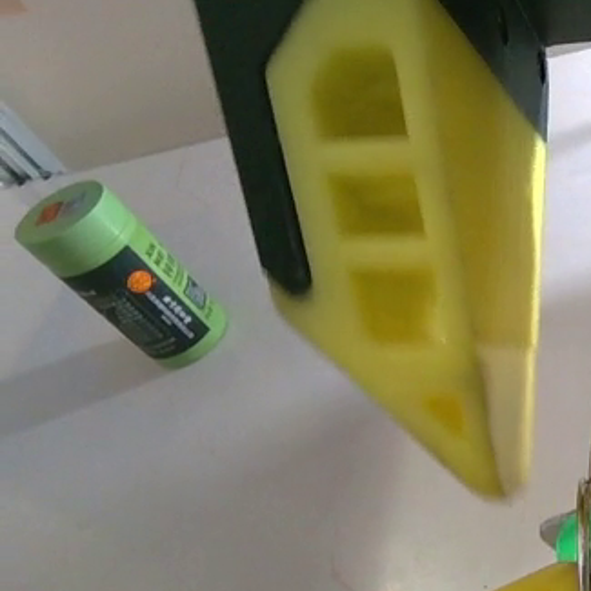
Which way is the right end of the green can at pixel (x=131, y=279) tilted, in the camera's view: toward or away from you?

away

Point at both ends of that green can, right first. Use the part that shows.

(x=208, y=352) and (x=46, y=198)

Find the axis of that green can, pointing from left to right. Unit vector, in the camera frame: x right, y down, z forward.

[0.51, 0.66, 0.56]

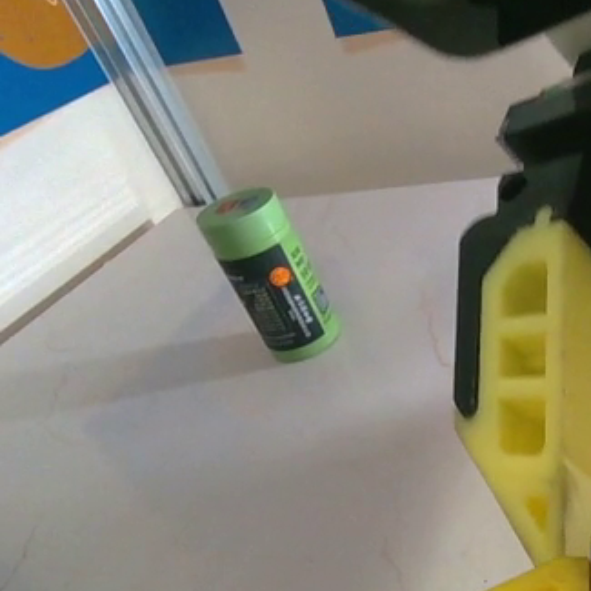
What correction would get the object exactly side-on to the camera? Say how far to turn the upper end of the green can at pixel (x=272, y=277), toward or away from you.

turn it 25° away from me

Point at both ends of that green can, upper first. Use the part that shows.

(x=227, y=196) and (x=315, y=354)

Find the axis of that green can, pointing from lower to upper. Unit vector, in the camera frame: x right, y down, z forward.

[-0.40, -0.80, -0.44]

